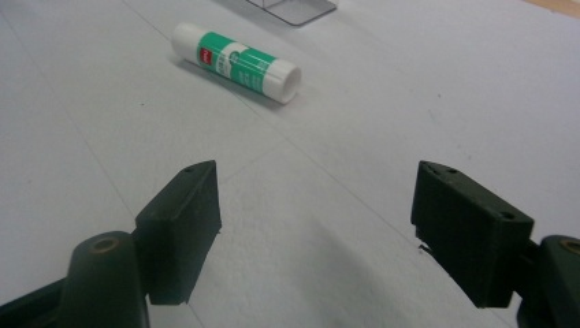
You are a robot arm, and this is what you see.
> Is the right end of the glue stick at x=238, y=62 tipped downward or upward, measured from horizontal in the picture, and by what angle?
Down by 24 degrees
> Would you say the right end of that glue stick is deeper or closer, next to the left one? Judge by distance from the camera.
Closer
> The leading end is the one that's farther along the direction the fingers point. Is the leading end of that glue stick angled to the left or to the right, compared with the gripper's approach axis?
Left
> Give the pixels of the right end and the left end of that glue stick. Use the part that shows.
x=296, y=88 and x=172, y=34
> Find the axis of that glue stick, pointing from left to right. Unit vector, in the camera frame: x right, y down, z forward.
(0.84, 0.45, -0.30)
